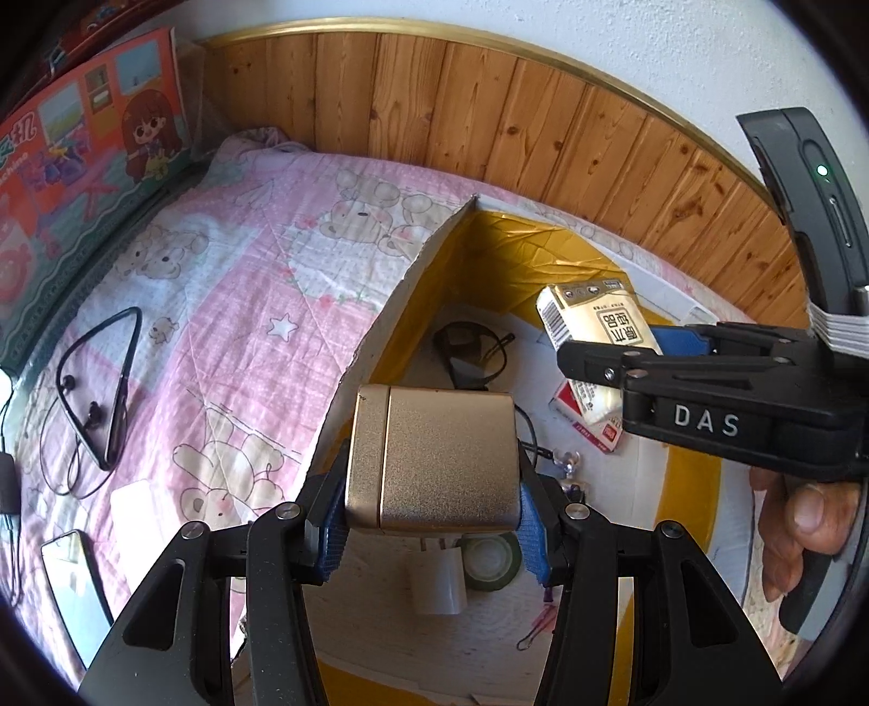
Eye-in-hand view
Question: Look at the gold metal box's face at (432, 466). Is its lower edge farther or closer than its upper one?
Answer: Closer.

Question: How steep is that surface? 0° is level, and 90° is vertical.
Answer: 4°.

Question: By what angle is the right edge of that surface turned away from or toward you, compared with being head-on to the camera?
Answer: Away from me by 5°.

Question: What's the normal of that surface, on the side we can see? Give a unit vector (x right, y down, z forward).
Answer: (0.09, -0.53, -0.84)

